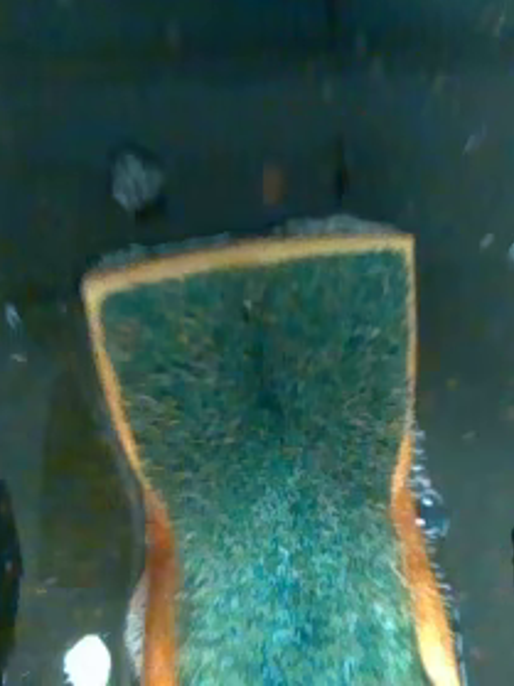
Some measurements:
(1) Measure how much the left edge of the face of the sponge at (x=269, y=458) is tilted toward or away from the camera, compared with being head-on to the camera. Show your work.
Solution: Normal (right, down, forward): (0.05, 0.06, -1.00)
Result: Toward the camera by 4 degrees.
